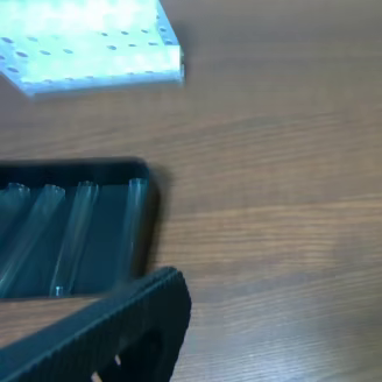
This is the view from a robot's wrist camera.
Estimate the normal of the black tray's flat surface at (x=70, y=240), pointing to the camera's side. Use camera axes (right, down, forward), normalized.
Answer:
x=-0.32, y=-0.40, z=-0.86
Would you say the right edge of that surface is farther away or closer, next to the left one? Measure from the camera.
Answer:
closer
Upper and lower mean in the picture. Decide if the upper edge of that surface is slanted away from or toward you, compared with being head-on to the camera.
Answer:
away
